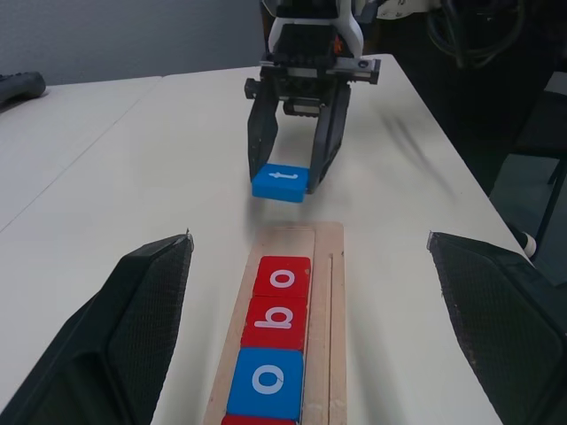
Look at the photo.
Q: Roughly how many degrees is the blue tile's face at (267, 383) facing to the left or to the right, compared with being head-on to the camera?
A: 7 deg to the left
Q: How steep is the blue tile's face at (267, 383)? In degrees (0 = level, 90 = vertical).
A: 1 deg
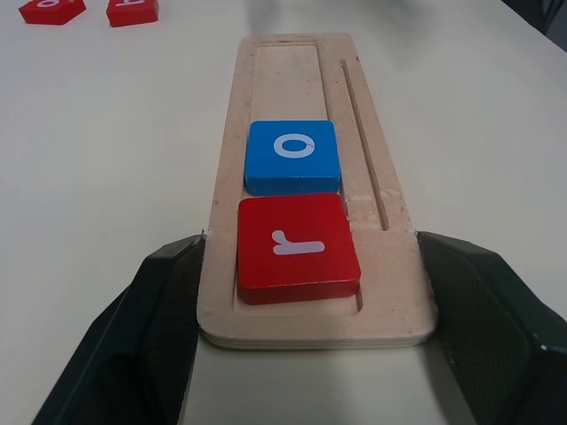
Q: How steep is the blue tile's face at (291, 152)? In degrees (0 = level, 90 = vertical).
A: 1 deg
